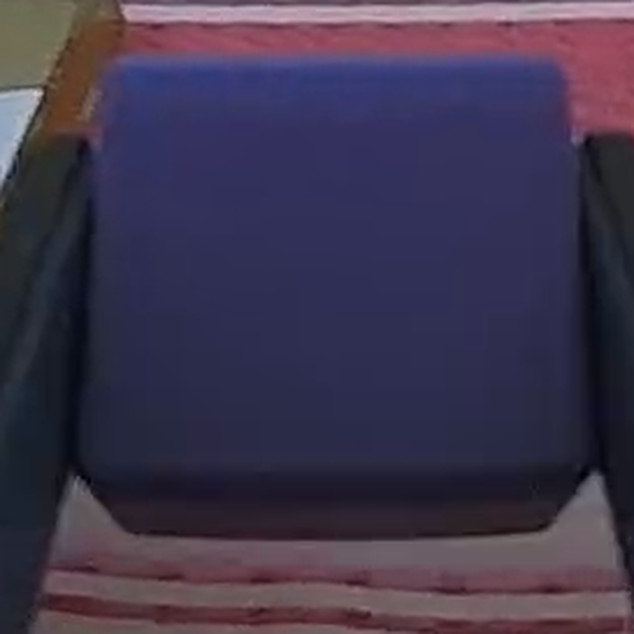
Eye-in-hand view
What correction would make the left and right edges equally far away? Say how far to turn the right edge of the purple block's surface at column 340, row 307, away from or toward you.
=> 0°
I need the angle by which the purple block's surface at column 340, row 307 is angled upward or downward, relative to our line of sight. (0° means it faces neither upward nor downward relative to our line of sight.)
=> 16° up
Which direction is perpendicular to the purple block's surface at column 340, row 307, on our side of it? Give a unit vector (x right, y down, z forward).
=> x=-0.01, y=-0.27, z=-0.96
